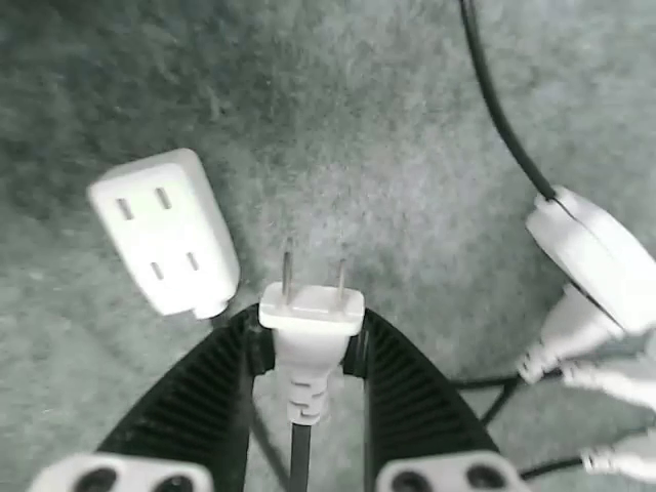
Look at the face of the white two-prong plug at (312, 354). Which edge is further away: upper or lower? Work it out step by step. Normal (right, down, forward): x=-0.10, y=0.46, z=-0.88
Result: Lower.
